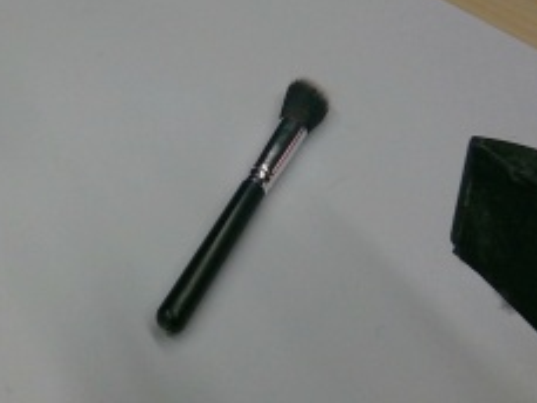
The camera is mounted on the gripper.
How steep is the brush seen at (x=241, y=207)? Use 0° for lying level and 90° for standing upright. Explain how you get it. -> Ends: upper (x=317, y=88); lower (x=163, y=330)
Axis, lower to upper (right, down, forward): (0.42, -0.69, 0.59)
Up: (0.12, -0.60, -0.79)
Result: 0 degrees.
